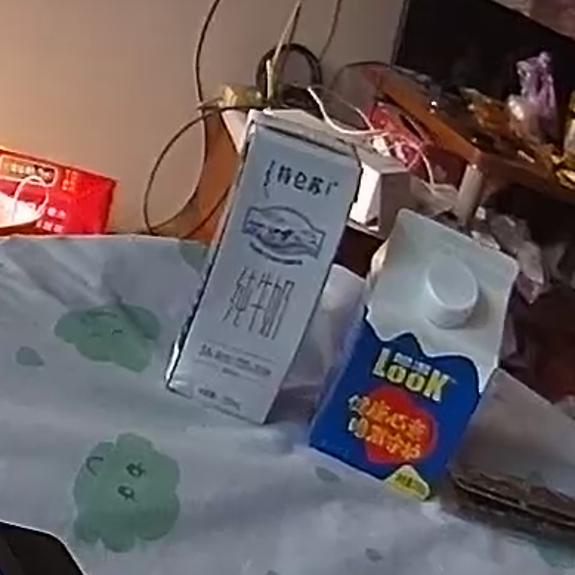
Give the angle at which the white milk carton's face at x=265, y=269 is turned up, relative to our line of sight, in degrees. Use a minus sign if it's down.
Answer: -22
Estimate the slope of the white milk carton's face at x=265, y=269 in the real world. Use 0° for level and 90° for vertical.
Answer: 89°
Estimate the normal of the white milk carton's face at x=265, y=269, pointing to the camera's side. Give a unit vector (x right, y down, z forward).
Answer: [0.01, 0.39, -0.92]
